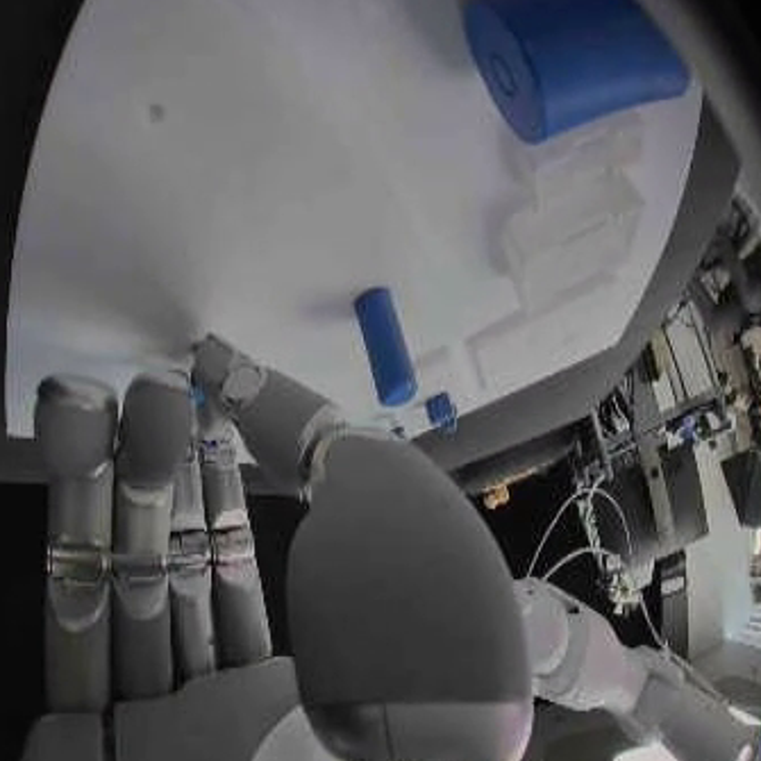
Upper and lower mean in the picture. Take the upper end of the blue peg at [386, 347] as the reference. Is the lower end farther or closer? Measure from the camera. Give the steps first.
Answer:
Ends: lower [402, 405]; upper [368, 289]
Axis, upper to lower (right, down, forward): (0.28, 0.87, -0.41)
Result: closer
